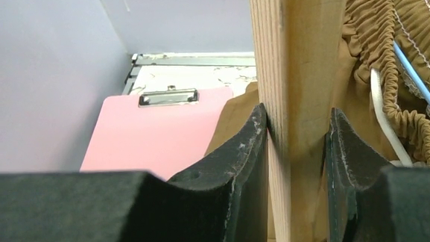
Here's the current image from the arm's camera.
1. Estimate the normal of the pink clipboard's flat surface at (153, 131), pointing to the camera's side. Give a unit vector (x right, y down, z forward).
(-0.19, -0.56, -0.81)
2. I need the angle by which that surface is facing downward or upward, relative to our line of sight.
up by 35 degrees
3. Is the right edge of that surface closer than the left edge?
yep
